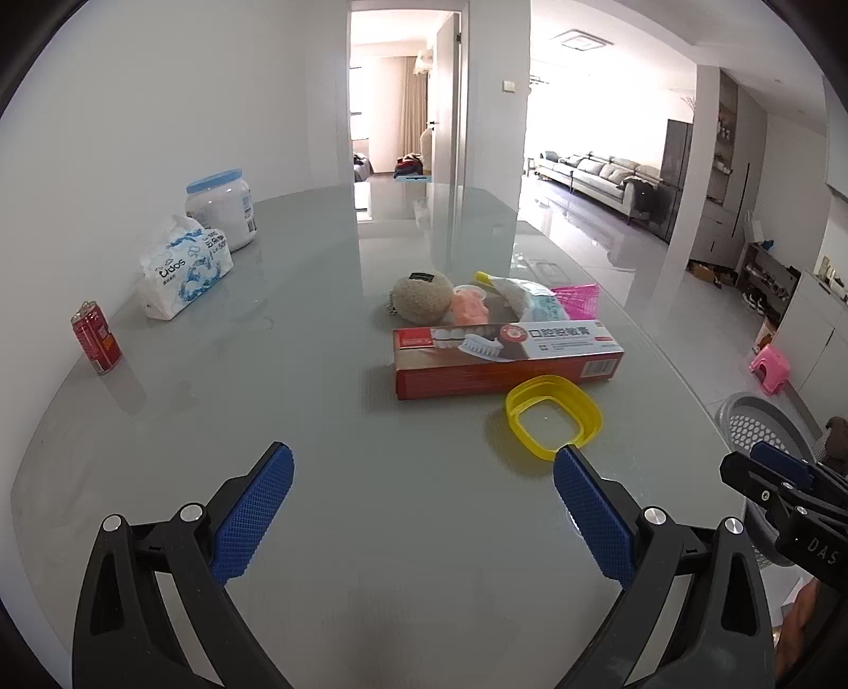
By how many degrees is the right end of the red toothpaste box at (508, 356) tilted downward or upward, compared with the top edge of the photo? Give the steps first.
Ends: right (622, 343); left (393, 367)
Result: 6° up
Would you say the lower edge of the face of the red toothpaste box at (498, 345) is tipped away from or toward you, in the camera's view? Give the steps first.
Normal (right, down, forward): x=0.01, y=-0.77, z=-0.64
Result: toward
